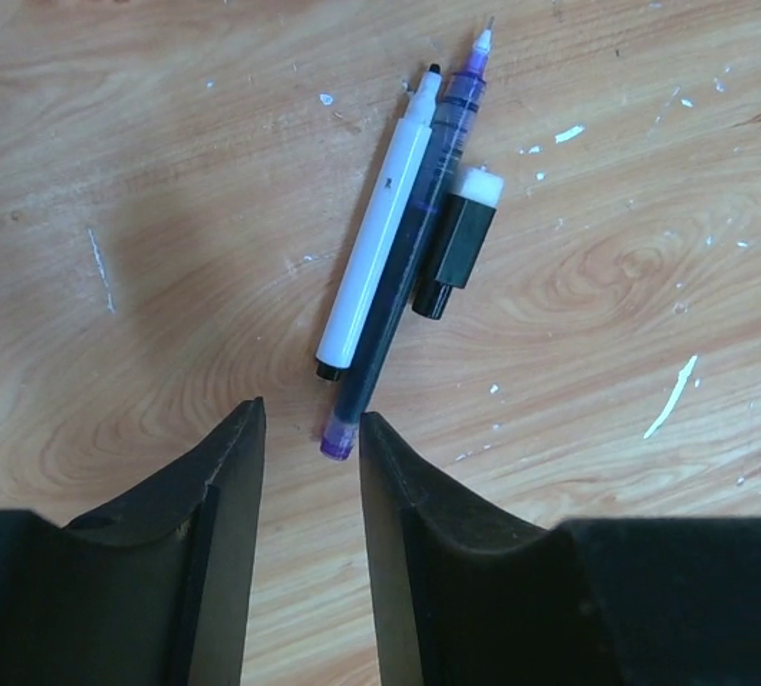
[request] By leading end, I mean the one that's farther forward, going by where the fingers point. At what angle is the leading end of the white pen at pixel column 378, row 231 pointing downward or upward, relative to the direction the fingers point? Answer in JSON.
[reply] {"direction": "up", "degrees": 56}
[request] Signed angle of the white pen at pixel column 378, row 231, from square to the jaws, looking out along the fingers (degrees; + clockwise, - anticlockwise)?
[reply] 21
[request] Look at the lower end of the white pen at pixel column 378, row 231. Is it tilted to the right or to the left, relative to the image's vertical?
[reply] Left
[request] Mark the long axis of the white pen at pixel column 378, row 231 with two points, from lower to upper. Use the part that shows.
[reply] column 325, row 378 and column 438, row 65
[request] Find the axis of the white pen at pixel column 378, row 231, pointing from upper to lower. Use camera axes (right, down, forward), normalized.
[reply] [-0.35, 0.91, 0.22]
